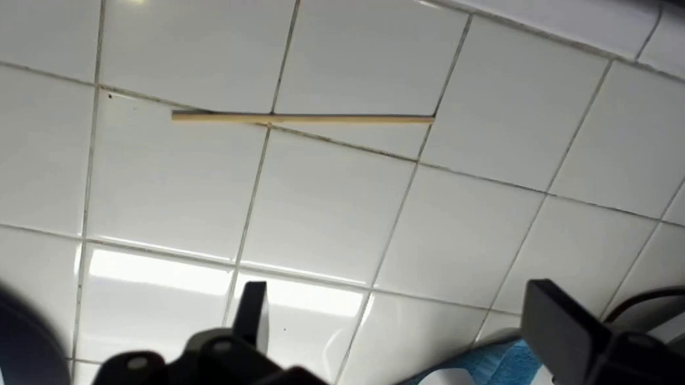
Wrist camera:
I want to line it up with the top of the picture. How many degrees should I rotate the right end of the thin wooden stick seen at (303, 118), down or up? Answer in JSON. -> {"turn": "up", "degrees": 1}
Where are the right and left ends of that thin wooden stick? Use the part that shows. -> (433, 120) and (172, 117)
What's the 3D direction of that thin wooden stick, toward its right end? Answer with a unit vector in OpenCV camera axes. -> (0.98, 0.00, 0.19)
